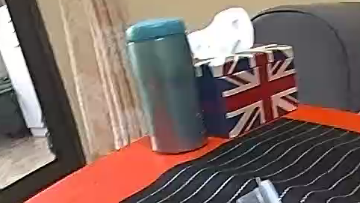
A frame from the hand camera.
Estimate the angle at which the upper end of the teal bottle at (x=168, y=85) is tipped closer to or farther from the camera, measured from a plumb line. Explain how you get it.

Ends: upper (x=154, y=19); lower (x=180, y=153)
Axis, lower to upper (right, down, forward): x=-0.14, y=-0.96, z=-0.22
Up: x=-0.18, y=-0.96, z=-0.23
Result: 0 degrees

